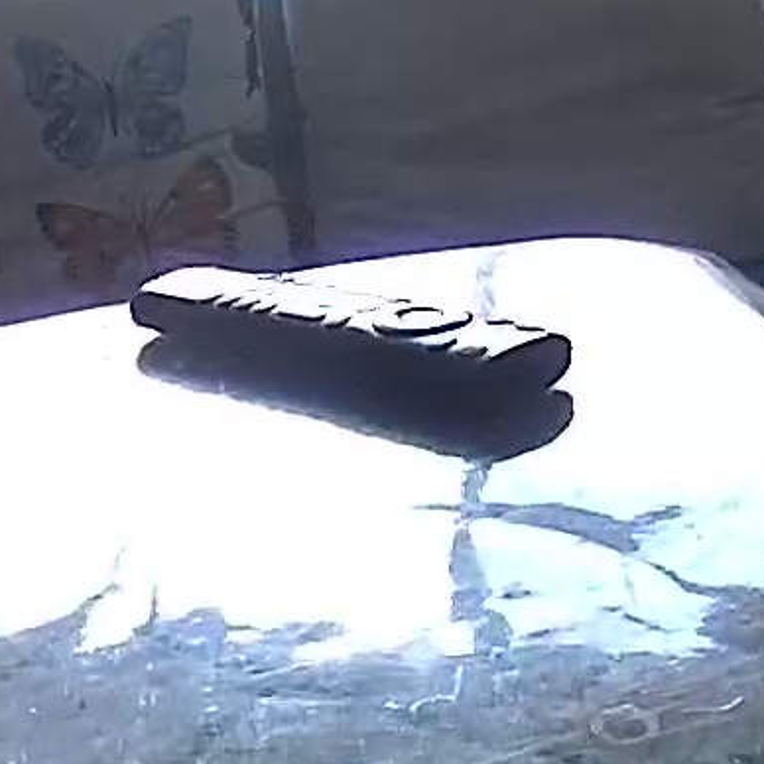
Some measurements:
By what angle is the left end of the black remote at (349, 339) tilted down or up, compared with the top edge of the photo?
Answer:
8 degrees up
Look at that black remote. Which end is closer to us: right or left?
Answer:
right
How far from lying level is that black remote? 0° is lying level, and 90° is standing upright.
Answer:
2 degrees
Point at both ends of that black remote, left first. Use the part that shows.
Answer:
(129, 313) and (569, 372)
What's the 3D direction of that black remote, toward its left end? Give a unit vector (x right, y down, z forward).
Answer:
(-0.75, -0.13, 0.64)
